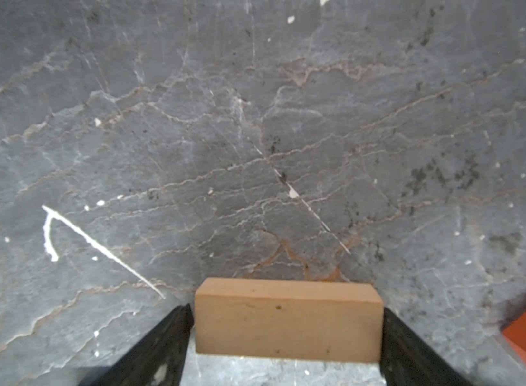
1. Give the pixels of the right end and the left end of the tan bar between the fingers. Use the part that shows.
(x=386, y=326) and (x=190, y=317)
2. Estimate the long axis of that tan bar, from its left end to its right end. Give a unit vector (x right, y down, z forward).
[0.99, 0.02, -0.13]
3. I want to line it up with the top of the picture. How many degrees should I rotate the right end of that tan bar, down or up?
turn it 3 degrees up
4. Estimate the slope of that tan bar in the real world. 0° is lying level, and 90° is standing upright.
0 degrees
